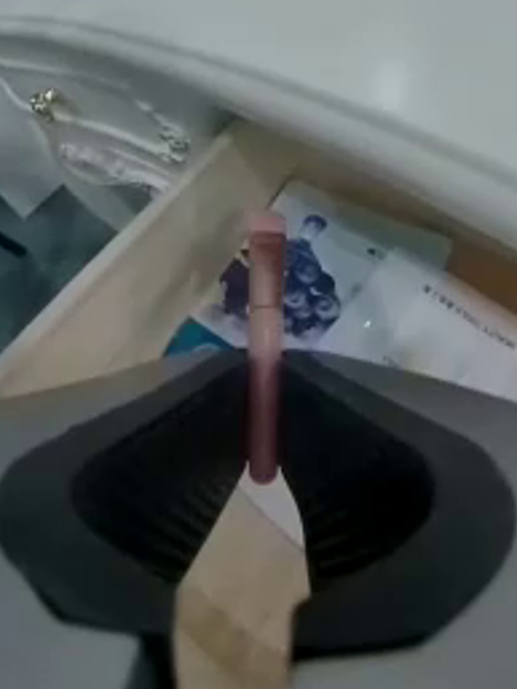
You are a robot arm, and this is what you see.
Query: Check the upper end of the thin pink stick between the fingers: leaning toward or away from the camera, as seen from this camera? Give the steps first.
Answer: Ends: upper column 268, row 213; lower column 261, row 483
Axis, lower to upper (right, down, forward): x=0.03, y=-0.99, z=-0.13
Result: Toward.
